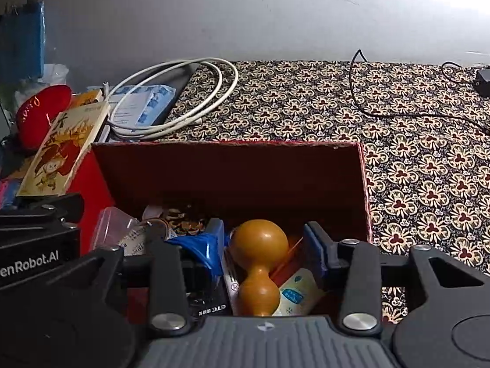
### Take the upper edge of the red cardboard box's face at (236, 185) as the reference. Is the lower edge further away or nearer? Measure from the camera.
Further away.

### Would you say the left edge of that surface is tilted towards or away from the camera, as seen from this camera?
Away.

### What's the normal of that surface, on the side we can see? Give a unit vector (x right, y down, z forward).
[-0.16, 0.71, -0.69]

